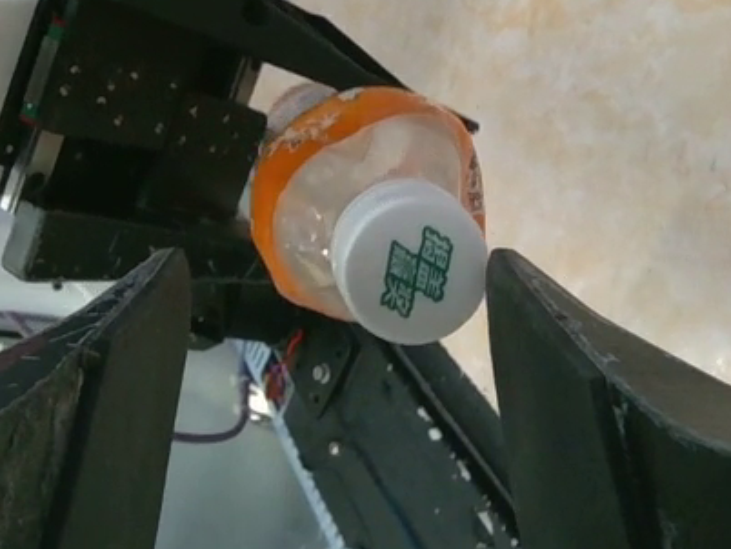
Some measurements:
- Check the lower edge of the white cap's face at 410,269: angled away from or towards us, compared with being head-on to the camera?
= away
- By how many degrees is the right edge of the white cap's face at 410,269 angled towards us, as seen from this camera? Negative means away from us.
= -10
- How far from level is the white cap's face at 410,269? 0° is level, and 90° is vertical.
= 66°
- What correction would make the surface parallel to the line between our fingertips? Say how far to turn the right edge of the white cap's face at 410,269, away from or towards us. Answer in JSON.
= {"turn": "towards", "degrees": 6}
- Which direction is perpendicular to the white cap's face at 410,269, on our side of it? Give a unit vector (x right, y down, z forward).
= x=0.11, y=0.25, z=-0.96
